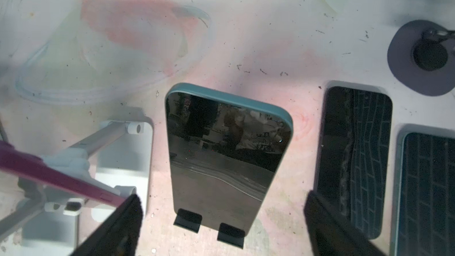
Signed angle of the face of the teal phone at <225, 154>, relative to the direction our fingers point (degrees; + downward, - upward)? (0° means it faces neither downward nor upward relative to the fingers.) 11
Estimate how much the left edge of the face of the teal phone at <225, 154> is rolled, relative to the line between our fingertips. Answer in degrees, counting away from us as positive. 14
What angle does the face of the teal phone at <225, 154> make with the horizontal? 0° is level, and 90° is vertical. 46 degrees
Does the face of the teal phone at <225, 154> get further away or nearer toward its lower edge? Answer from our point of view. further away
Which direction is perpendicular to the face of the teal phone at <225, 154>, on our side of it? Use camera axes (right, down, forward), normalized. x=-0.22, y=0.72, z=-0.66
